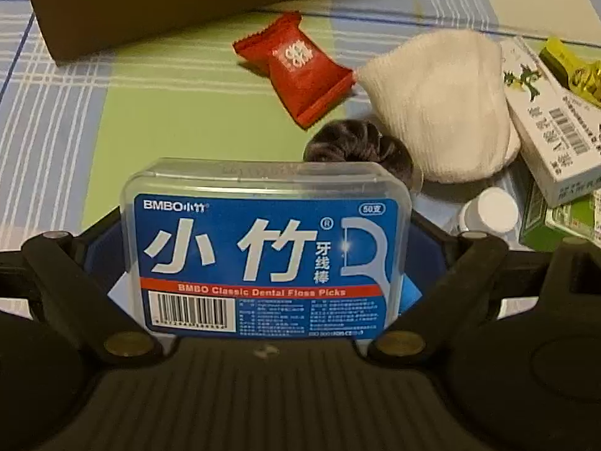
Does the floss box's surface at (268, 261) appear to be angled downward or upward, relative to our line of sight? downward
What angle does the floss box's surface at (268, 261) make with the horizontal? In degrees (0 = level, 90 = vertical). 34 degrees
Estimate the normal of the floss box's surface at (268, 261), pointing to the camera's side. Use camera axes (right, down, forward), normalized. (0.03, 0.24, -0.97)
